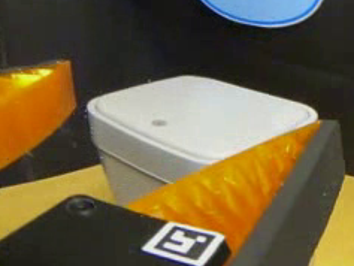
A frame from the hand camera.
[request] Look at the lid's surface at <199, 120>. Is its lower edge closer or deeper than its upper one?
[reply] Closer
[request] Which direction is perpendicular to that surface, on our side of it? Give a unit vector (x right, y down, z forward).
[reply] [-0.05, -0.89, -0.46]
